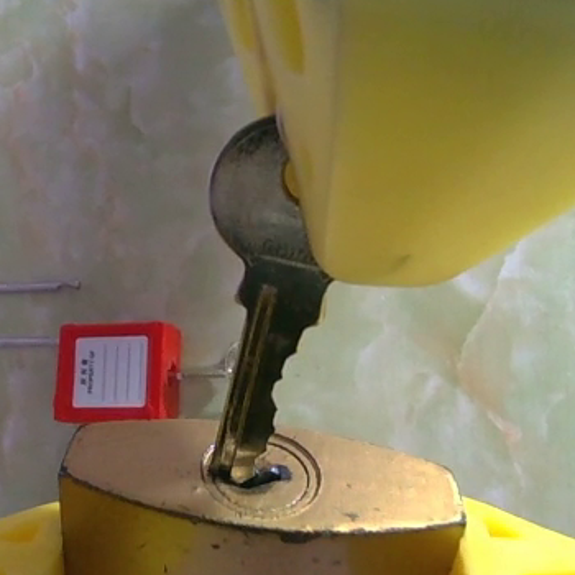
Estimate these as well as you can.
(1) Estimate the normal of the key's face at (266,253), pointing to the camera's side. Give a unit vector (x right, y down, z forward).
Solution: [-0.01, 0.30, -0.95]
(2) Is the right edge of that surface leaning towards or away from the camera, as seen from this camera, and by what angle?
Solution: Towards by 2 degrees.
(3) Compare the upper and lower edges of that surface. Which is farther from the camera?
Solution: Lower.
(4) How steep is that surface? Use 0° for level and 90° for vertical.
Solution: 31 degrees.
